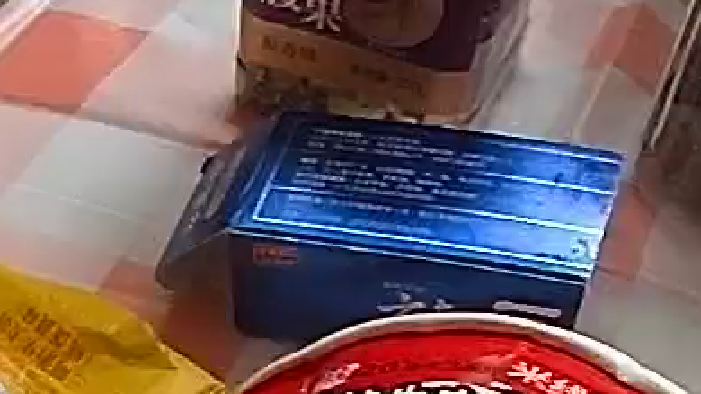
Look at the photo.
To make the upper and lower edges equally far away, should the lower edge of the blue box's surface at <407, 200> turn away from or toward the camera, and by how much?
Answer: Turn it away from the camera by 44°.
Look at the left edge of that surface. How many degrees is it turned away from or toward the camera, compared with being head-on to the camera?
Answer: 0°.
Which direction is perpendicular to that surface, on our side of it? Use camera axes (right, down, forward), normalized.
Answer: [-0.04, -0.70, -0.72]
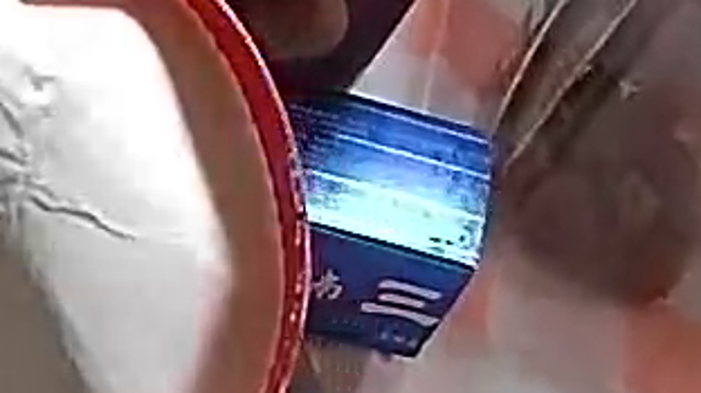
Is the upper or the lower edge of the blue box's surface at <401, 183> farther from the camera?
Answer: The upper edge.
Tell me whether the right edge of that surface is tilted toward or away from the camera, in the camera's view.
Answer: Away from the camera.
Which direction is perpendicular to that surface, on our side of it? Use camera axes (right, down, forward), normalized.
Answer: [0.35, -0.61, -0.71]
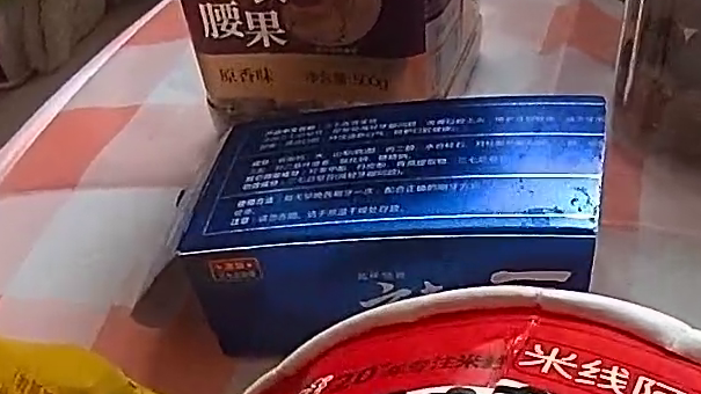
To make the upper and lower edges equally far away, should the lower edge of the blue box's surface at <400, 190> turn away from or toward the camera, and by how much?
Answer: Turn it away from the camera by 46°.
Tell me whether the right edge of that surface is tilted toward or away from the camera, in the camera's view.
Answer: Toward the camera.
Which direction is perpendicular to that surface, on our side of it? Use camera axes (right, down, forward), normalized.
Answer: [-0.23, -0.71, -0.67]
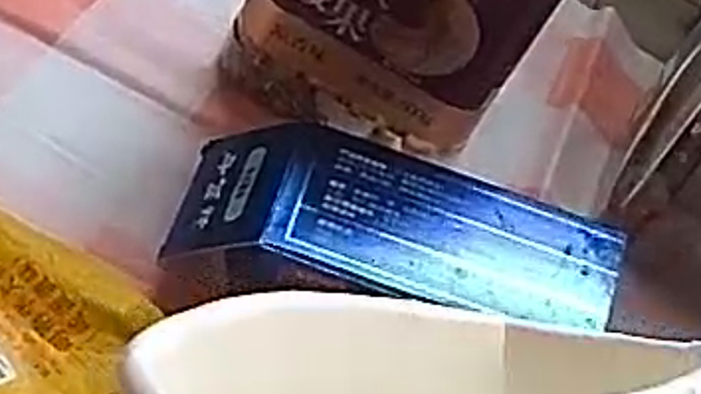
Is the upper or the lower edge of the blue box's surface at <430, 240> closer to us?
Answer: The lower edge.
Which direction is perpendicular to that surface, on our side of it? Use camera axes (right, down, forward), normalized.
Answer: [0.26, -0.62, -0.75]
